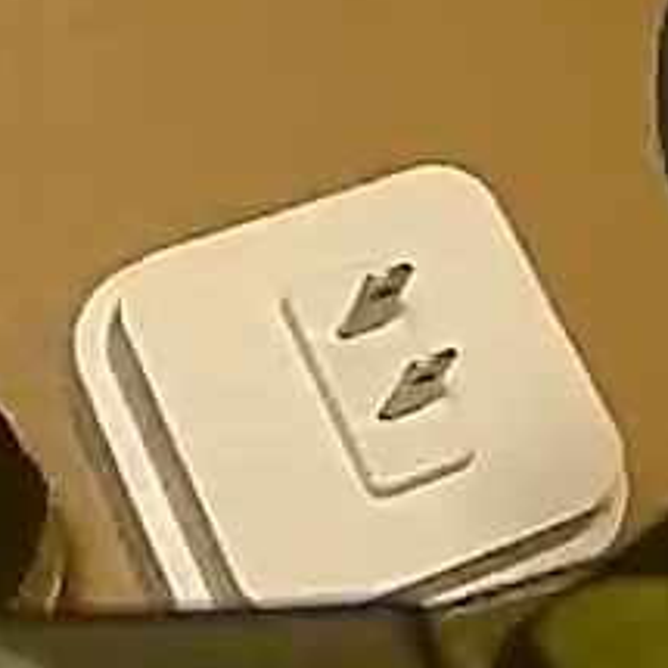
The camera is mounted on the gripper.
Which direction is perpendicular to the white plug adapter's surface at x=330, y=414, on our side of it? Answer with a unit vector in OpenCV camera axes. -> [0.13, -0.26, -0.96]
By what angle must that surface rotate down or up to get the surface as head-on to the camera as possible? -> turn it 13 degrees down
